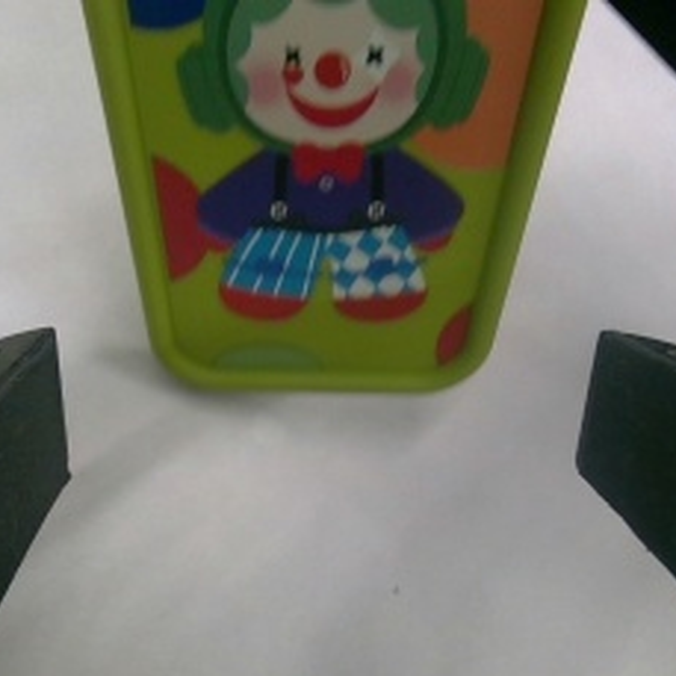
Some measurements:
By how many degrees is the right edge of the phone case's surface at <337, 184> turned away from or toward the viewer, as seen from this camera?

4° away from the viewer.

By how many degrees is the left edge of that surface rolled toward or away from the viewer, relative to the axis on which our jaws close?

2° away from the viewer.

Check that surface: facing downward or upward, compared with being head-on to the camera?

Downward.

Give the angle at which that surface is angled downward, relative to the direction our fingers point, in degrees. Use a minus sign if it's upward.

22

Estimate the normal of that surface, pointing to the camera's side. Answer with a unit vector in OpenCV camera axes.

(0.06, 0.63, -0.78)

